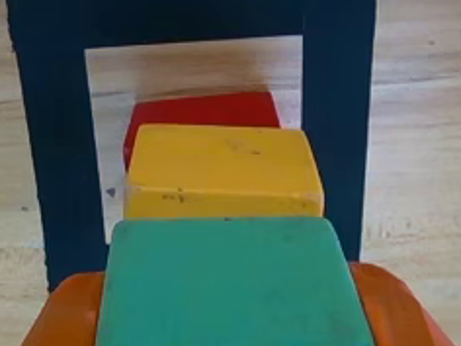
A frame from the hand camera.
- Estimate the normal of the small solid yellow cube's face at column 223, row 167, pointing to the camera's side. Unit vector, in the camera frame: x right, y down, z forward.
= x=0.12, y=-0.88, z=-0.46
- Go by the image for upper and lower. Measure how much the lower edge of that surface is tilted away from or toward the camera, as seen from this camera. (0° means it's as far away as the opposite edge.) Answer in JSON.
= {"direction": "toward", "degrees": 63}
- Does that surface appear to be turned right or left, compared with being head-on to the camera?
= Right.
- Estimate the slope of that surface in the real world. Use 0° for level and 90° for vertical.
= 83°.
